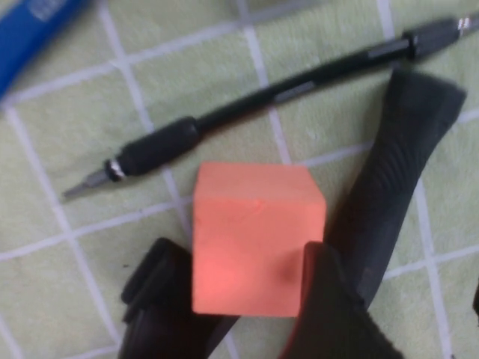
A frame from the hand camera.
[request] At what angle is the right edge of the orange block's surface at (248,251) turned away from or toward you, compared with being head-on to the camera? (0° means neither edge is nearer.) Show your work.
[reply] Normal (right, down, forward): (0.02, 0.26, -0.97)
Result: Away by 3 deg.
